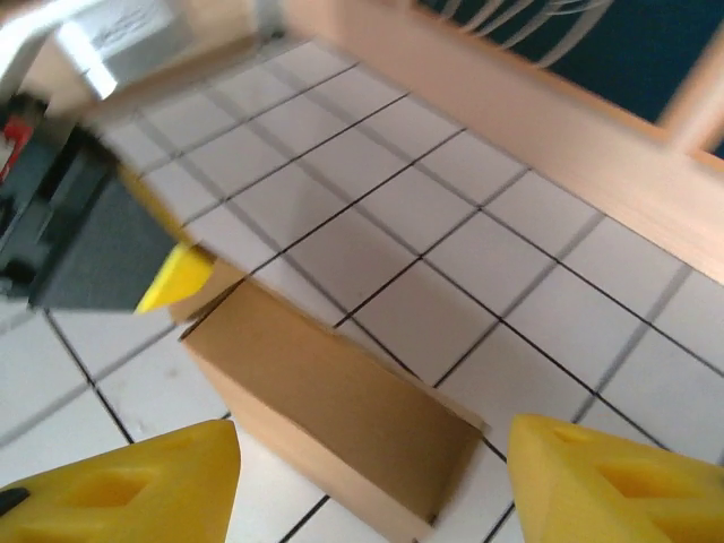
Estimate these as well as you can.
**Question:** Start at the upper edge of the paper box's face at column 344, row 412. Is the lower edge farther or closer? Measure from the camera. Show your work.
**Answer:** Normal (right, down, forward): (-0.05, -0.52, -0.85)
Result: closer

